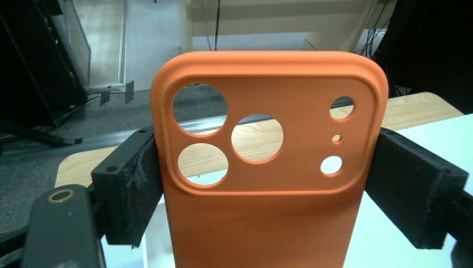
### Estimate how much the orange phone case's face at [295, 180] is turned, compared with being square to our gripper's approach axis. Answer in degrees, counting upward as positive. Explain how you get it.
Normal (right, down, forward): x=0.02, y=0.37, z=-0.93
Fingers: x=0.00, y=-0.30, z=0.95
Result: -4

